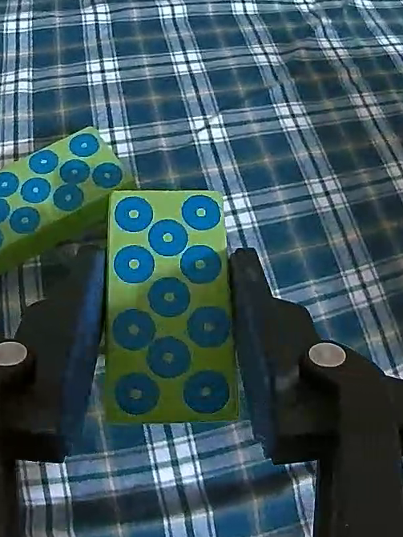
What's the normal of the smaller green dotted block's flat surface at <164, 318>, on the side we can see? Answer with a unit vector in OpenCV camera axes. [0.09, -0.28, -0.96]
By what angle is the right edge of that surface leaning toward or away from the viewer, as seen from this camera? away from the viewer by 1 degree
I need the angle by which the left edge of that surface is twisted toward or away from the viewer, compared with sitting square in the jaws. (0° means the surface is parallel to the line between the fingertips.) 0 degrees
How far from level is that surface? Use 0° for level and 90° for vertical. 7 degrees
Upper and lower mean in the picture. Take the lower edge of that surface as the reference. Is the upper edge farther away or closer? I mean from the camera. farther away
